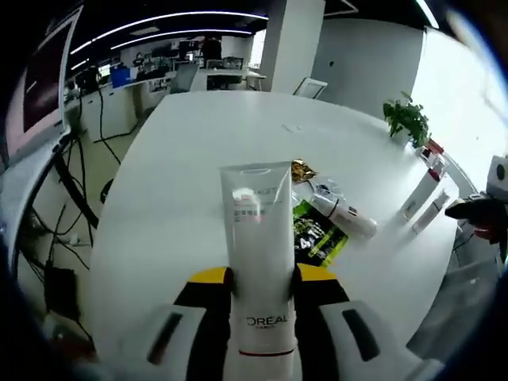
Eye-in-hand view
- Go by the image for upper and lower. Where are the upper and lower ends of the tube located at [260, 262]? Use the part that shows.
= [258, 162] and [261, 358]
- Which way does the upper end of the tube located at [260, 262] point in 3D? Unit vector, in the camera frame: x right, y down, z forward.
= [-0.02, -0.98, 0.19]
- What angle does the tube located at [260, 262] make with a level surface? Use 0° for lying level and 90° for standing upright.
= 34°.
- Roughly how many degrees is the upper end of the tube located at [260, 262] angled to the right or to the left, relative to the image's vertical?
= Left by 1°.
